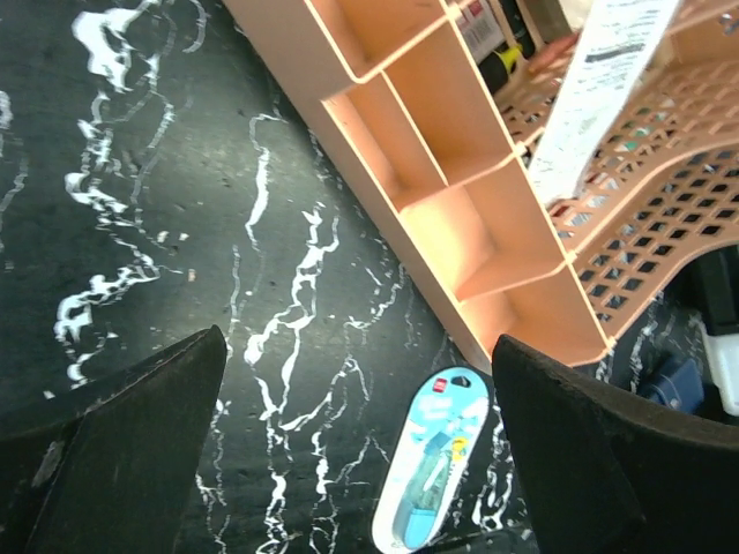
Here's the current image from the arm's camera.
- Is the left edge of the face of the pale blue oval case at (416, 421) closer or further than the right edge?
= Closer.
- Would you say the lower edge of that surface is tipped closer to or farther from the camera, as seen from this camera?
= Farther from the camera.
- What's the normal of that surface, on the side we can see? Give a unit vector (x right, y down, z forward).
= (0.43, 0.16, -0.89)
